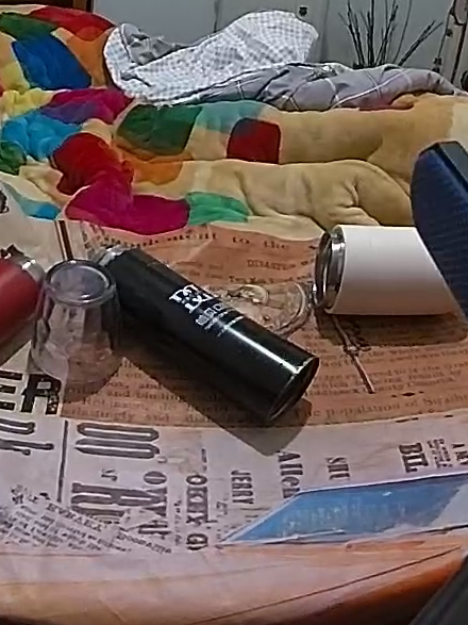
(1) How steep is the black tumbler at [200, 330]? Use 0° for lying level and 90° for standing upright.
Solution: 3°
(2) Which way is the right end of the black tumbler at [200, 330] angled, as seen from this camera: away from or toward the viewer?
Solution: Toward
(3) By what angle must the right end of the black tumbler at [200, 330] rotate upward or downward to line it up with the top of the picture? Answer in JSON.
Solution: {"turn": "up", "degrees": 36}
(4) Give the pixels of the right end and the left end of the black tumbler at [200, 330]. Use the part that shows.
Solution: [300, 398] and [104, 257]
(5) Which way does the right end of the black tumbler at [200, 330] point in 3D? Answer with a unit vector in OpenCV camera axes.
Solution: [0.76, 0.55, -0.35]
